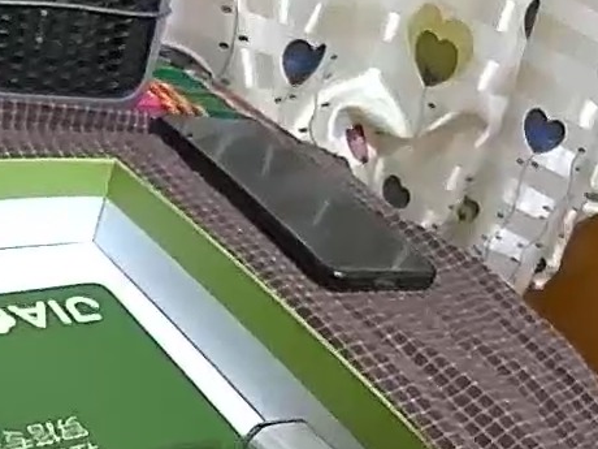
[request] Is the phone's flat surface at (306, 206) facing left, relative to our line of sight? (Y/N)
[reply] N
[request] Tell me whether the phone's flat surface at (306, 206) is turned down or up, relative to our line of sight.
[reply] Up
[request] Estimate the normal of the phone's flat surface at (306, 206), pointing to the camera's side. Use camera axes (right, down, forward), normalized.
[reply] [0.34, -0.86, -0.38]
